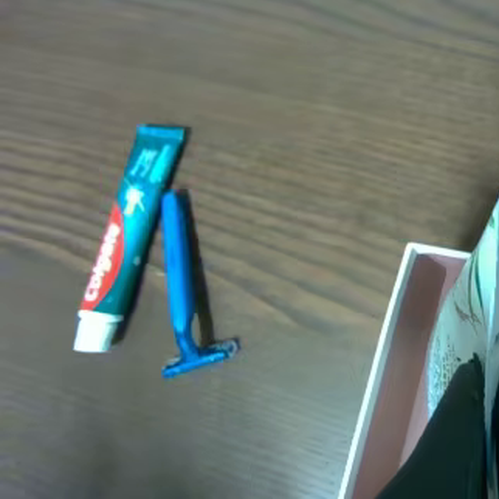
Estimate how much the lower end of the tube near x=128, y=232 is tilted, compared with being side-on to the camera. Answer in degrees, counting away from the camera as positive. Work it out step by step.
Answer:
Ends: lower x=92, y=352; upper x=162, y=121
Axis, upper to lower (right, down, forward): (-0.19, 0.97, -0.14)
Result: -8
